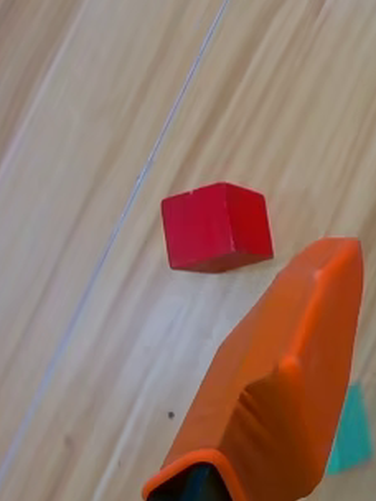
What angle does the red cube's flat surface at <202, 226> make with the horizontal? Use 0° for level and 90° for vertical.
4 degrees

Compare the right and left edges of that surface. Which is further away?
left

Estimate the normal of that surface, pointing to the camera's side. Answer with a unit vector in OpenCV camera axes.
[-0.63, -0.06, -0.77]

